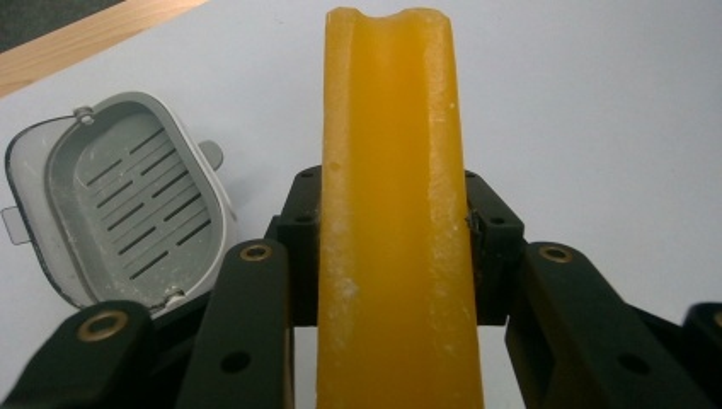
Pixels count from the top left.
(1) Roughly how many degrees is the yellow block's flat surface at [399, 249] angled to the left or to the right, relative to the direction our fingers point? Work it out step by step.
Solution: Normal (right, down, forward): (0.03, -0.31, -0.95)
Fingers: (0.00, -0.30, 0.95)
Result: To the right by 2 degrees.
